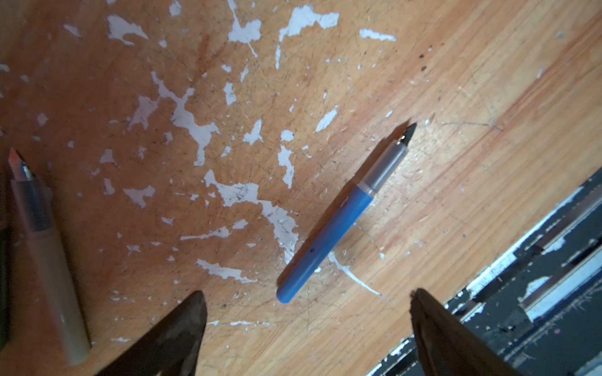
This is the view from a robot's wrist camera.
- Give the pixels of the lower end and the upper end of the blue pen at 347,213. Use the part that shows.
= 279,301 and 417,124
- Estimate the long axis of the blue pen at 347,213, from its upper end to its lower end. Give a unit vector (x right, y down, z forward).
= x=-0.60, y=0.78, z=0.18
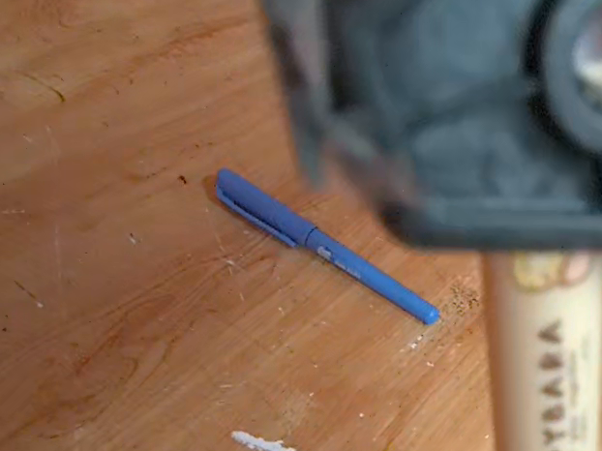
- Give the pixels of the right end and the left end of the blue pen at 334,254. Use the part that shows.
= 438,318 and 213,179
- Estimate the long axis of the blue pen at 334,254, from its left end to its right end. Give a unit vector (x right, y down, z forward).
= x=0.80, y=0.48, z=-0.36
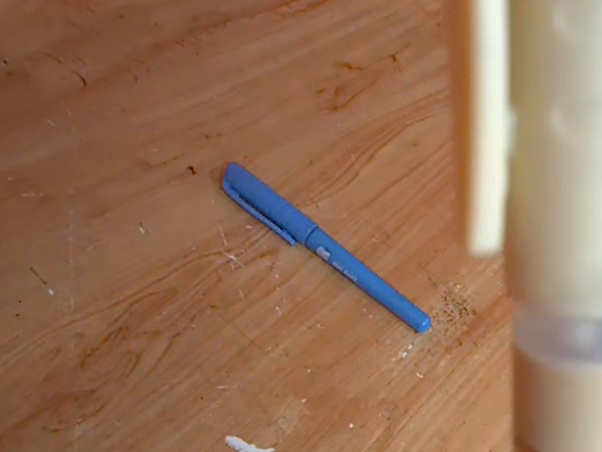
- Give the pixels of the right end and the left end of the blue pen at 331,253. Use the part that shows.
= 429,327 and 223,171
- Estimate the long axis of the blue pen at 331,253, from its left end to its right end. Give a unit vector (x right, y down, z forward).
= x=0.77, y=0.57, z=-0.28
